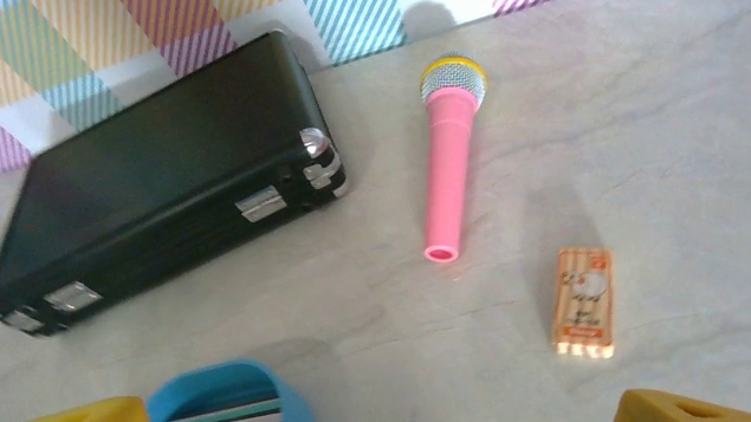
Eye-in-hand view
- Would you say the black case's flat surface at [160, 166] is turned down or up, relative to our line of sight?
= Up
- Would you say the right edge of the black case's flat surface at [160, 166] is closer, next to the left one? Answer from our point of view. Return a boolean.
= True
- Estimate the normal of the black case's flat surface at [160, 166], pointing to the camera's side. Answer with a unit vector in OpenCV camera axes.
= [-0.33, -0.62, -0.71]
